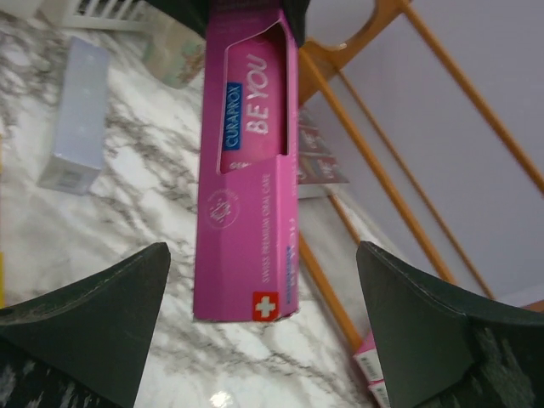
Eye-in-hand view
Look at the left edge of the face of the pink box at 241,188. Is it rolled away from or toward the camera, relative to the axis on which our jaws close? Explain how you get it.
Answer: Normal (right, down, forward): x=-0.27, y=-0.22, z=-0.94
Line between the fingertips: x=1.00, y=-0.01, z=-0.01
Result: away
